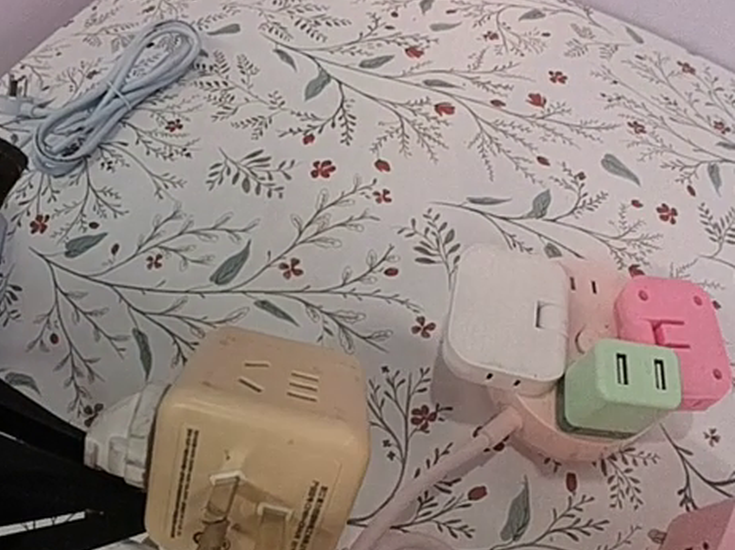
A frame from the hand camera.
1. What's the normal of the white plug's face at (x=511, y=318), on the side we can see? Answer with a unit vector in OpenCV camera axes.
x=0.04, y=-0.57, z=-0.82
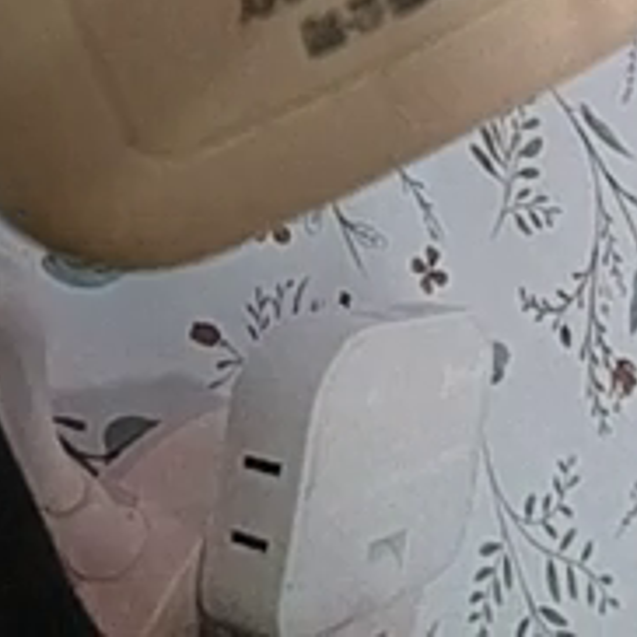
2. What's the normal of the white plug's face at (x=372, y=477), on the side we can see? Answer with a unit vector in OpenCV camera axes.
x=0.72, y=0.19, z=-0.67
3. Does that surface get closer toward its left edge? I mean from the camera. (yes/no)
yes
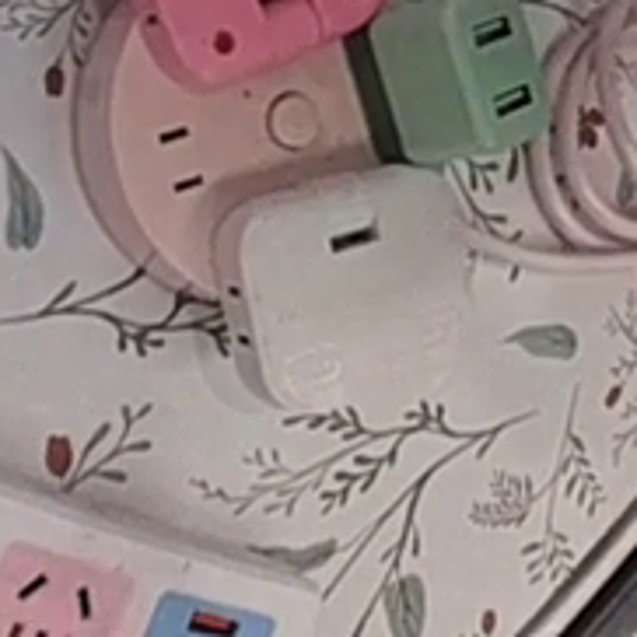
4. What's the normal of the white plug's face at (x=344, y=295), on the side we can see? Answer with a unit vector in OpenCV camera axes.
x=0.49, y=0.07, z=-0.87
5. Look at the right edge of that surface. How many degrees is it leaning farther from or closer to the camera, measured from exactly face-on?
31° farther
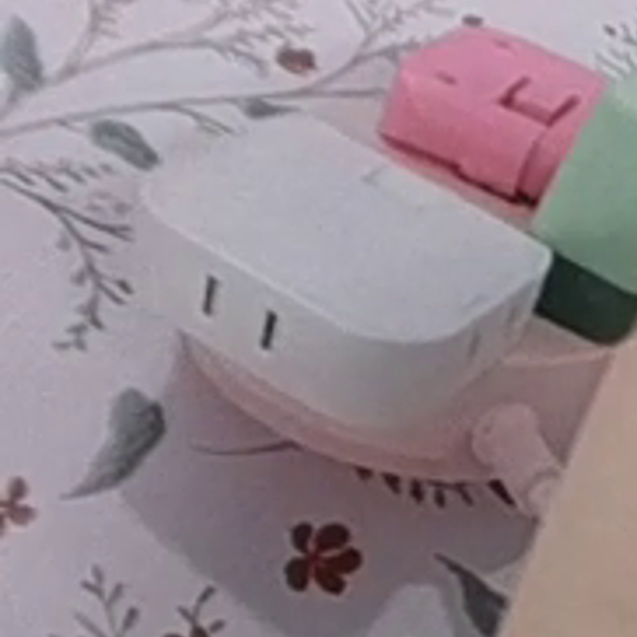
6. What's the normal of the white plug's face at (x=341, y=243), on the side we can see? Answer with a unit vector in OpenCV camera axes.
x=0.06, y=-0.79, z=-0.61
